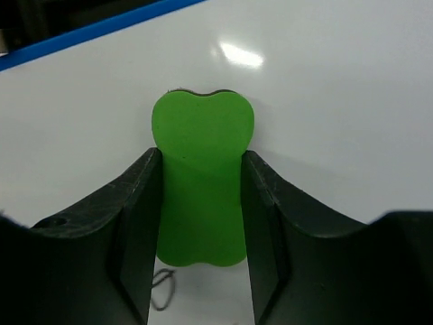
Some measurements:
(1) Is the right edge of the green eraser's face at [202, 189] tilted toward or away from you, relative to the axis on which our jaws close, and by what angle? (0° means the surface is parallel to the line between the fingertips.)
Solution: 2 degrees toward me
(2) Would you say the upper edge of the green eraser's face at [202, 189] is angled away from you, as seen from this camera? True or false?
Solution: false
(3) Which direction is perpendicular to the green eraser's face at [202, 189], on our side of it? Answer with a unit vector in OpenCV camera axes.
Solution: [0.01, 0.19, -0.98]
